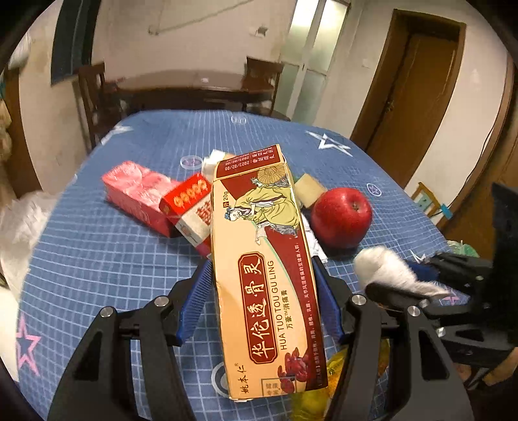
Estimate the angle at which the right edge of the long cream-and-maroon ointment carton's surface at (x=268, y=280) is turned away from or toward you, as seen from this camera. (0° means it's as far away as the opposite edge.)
toward by 11°

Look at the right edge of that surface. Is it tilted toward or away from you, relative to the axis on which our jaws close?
toward

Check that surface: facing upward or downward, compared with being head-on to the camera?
up

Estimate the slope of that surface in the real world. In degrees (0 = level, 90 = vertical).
28°

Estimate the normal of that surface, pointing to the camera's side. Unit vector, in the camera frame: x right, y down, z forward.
(-0.23, -0.53, -0.82)

